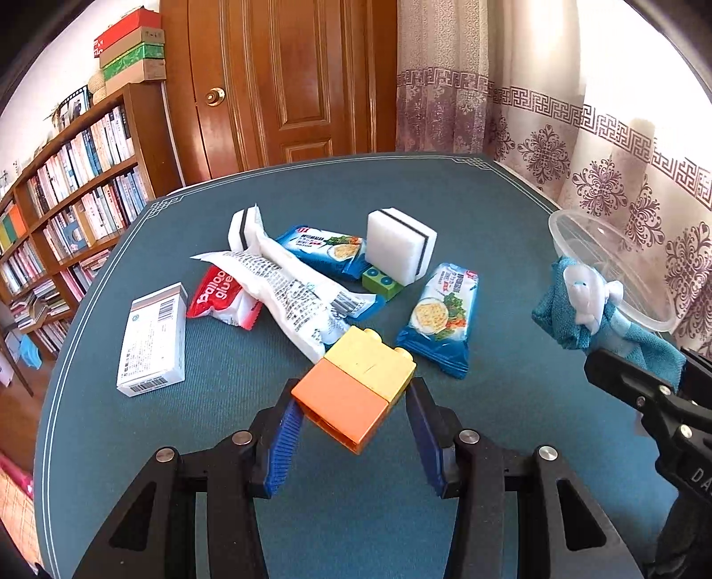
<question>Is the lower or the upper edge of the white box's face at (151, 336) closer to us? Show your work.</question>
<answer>Normal (right, down, forward): x=-0.01, y=-0.72, z=-0.69
Result: the lower edge</answer>
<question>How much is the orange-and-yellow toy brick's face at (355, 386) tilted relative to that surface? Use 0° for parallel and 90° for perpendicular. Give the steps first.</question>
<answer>Normal (right, down, forward): x=0.01, y=-0.66, z=-0.75
Other normal: x=-0.01, y=-0.72, z=-0.69
Result: 5 deg</answer>
